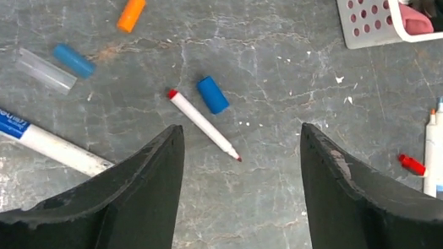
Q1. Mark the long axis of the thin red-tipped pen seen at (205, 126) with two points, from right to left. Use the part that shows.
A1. (241, 161) and (168, 91)

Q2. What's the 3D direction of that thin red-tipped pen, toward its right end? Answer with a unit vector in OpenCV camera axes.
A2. (0.69, 0.67, 0.28)

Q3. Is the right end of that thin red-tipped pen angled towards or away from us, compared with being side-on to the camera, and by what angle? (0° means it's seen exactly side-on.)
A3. away by 15°

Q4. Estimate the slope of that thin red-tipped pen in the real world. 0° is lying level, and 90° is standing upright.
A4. 1°

